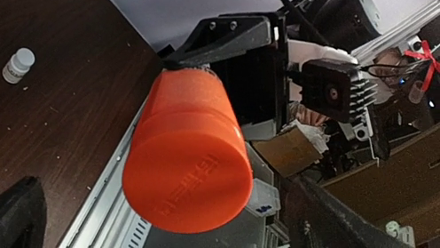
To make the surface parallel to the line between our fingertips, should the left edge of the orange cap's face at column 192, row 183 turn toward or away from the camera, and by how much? Turn it toward the camera by 5 degrees
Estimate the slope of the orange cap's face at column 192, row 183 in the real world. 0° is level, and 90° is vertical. 72 degrees
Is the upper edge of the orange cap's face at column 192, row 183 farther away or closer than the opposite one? Closer
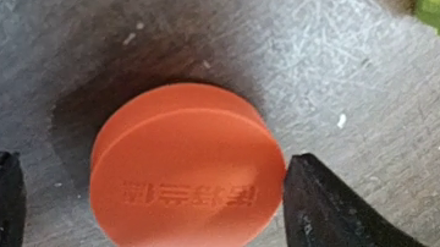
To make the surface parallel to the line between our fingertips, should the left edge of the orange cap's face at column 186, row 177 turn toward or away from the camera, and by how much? Turn it away from the camera by 1 degree
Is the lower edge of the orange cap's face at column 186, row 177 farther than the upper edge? Yes
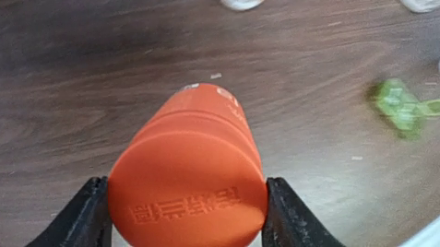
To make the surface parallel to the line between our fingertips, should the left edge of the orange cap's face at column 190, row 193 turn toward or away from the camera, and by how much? Turn it toward the camera by 7 degrees
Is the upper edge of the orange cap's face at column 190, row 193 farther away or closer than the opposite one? Closer
